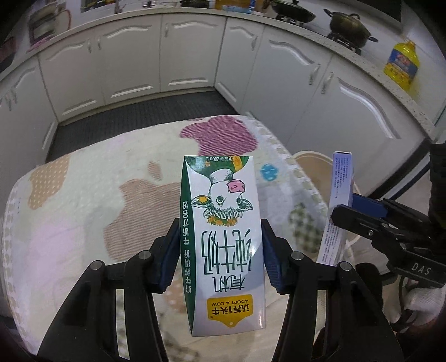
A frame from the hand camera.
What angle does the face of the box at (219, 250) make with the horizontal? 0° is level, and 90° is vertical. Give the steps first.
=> Normal (right, down, forward): [0.12, -0.38, -0.92]
Up: [0.16, -0.56, -0.81]
Result: 12°
